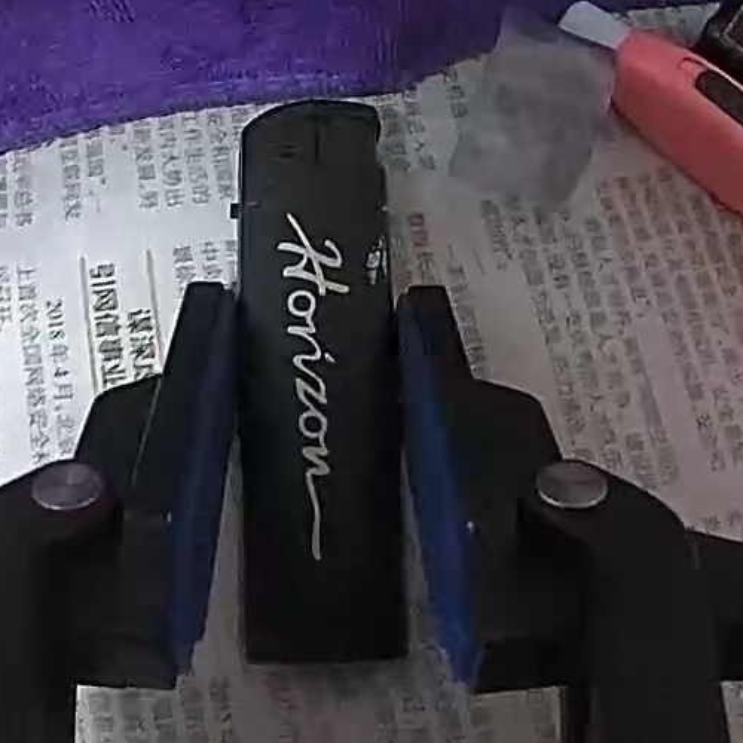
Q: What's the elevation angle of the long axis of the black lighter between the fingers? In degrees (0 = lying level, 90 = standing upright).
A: 1°
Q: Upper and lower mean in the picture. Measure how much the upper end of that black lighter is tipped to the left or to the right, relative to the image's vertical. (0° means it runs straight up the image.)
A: 0°
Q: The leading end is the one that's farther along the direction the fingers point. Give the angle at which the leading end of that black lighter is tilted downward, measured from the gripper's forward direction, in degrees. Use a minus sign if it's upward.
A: -43
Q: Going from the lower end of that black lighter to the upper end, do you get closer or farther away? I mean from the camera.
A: farther away
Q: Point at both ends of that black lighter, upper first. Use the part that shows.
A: (320, 101) and (323, 665)
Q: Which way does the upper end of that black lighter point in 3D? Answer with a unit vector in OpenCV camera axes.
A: x=-0.03, y=-0.97, z=0.23
